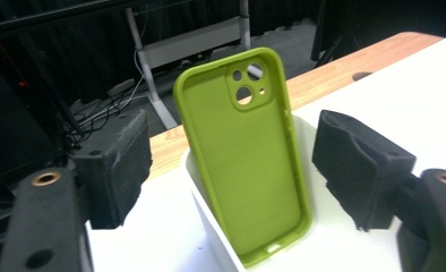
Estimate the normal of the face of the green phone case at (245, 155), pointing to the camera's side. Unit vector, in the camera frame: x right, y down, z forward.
[0.37, 0.17, -0.91]
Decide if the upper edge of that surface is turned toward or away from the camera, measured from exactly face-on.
toward the camera
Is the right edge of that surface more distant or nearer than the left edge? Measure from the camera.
more distant
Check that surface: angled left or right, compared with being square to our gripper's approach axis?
right
